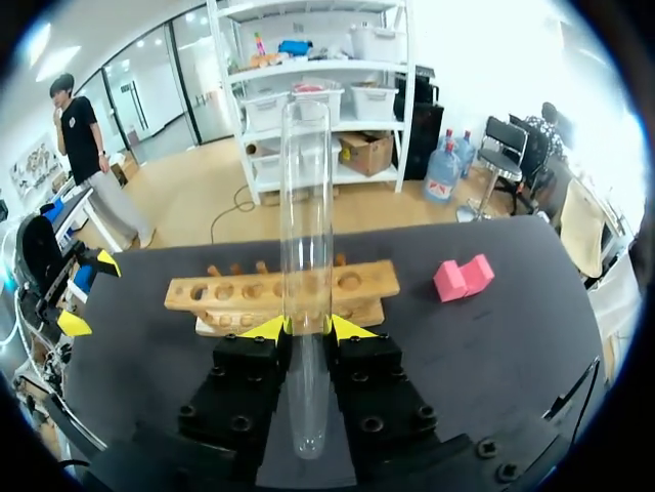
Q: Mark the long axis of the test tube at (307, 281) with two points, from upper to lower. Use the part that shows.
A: (306, 99) and (311, 458)
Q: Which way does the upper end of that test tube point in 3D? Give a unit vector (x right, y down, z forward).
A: x=-0.02, y=-1.00, z=0.05
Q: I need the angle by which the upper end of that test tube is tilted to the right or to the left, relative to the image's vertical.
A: to the left by 1°
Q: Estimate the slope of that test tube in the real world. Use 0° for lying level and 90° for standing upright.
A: 37°
